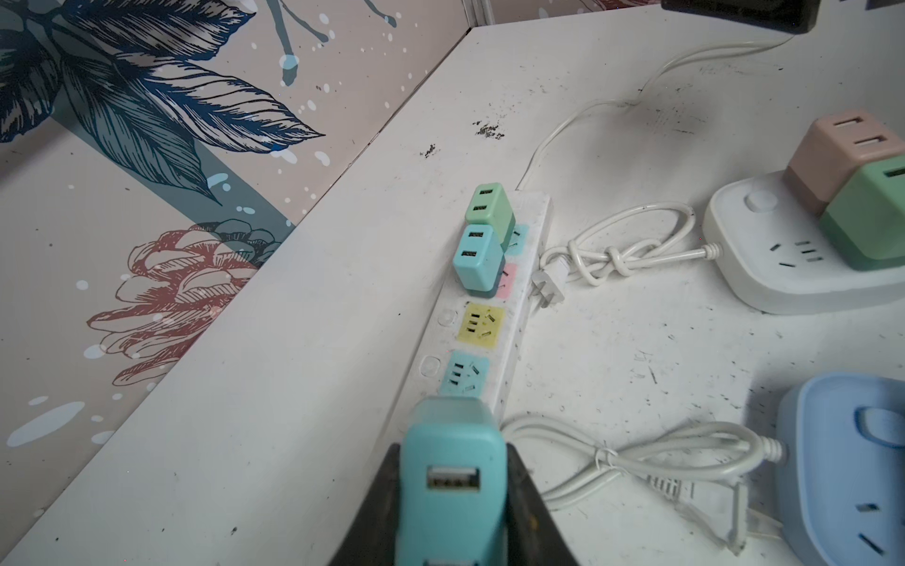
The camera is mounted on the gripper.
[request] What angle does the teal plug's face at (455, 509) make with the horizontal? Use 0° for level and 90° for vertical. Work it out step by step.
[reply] Normal (right, down, forward): [-0.01, -0.10, -0.99]
Up: [-0.35, -0.52, -0.78]
Result: 34 deg
